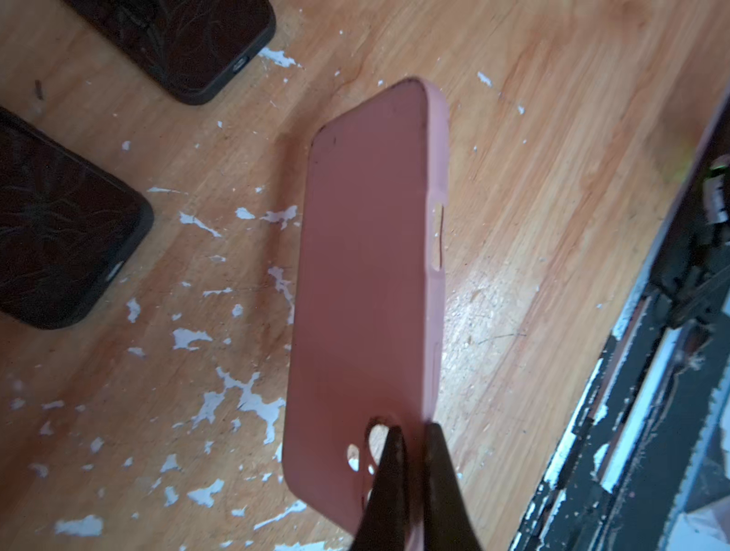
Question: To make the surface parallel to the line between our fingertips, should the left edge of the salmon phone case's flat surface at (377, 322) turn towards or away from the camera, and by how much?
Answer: Turn it 42° towards the camera

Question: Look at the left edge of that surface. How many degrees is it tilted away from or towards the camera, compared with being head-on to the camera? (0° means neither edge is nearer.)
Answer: 47° away

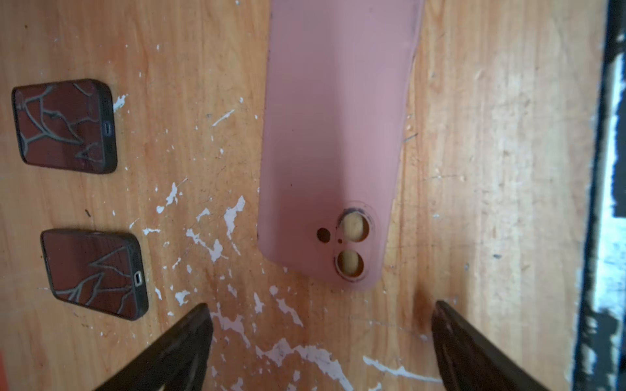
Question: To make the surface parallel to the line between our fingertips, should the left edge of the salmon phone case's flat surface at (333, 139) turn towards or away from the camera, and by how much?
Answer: Turn it 22° towards the camera

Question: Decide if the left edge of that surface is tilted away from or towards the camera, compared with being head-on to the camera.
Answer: Away

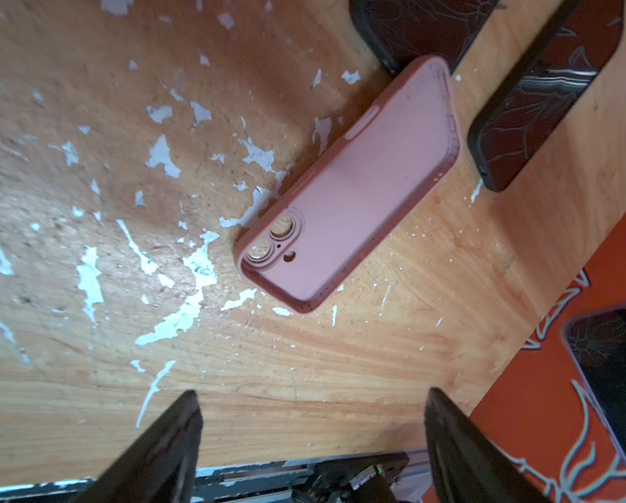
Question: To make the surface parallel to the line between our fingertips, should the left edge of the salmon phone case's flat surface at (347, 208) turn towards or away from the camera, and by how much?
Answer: Turn it 26° away from the camera

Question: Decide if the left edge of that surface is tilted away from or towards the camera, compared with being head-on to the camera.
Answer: Towards

